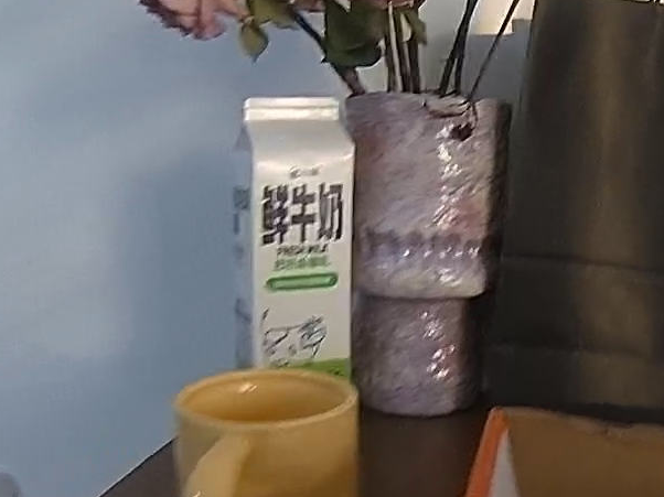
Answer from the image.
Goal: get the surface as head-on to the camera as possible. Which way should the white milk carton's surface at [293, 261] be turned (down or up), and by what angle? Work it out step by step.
Normal (right, down, forward): [0.31, 0.11, -0.94]
Result: turn it up by 7 degrees
